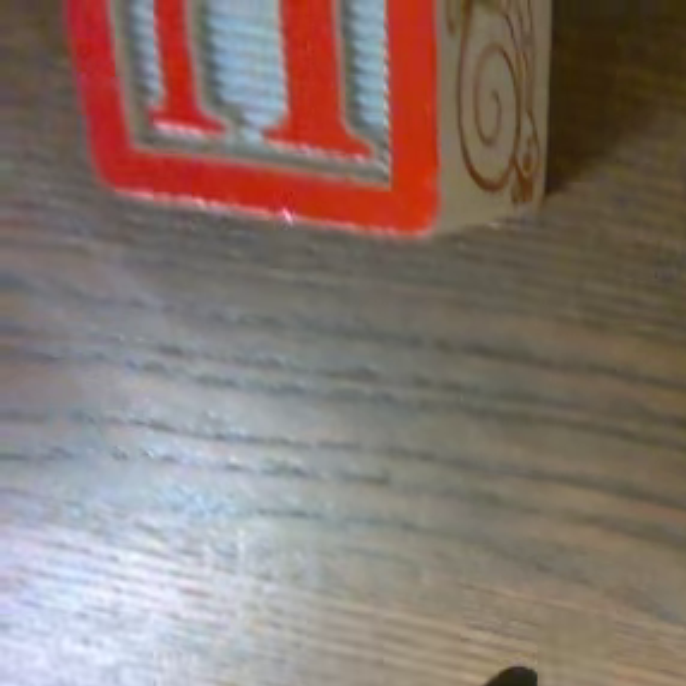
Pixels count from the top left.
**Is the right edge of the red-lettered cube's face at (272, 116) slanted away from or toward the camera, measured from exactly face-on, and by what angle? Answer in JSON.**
{"direction": "toward", "degrees": 32}

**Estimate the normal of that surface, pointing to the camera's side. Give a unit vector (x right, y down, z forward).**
x=-0.48, y=0.23, z=-0.84

